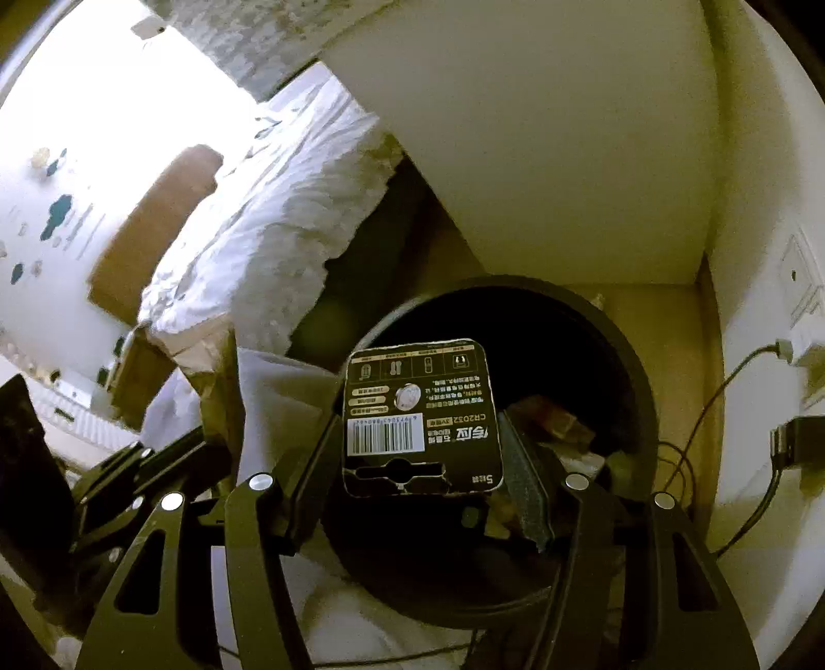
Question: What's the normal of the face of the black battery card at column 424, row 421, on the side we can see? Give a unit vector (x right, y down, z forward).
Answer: x=-0.15, y=-0.55, z=-0.82

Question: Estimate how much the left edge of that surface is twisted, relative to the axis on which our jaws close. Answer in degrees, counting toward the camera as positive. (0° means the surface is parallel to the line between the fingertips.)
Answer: -8

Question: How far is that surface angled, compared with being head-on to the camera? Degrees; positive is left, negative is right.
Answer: 7

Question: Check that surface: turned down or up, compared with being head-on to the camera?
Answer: up

